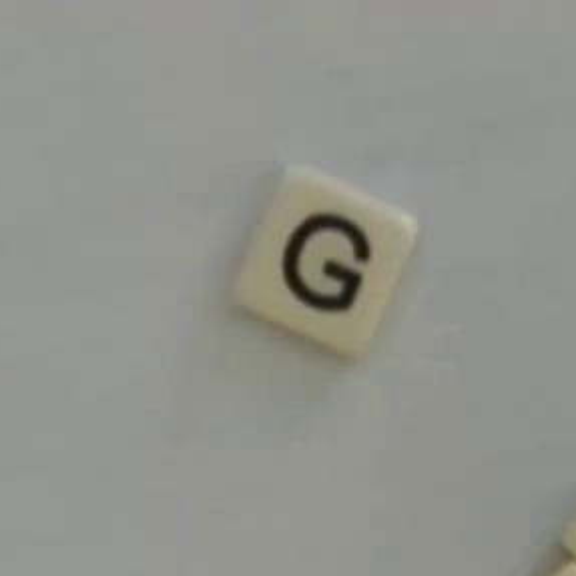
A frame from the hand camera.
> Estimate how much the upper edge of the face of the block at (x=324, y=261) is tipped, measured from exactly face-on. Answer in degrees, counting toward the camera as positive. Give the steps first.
Normal (right, down, forward): [-0.07, -0.02, -1.00]
Result: -2
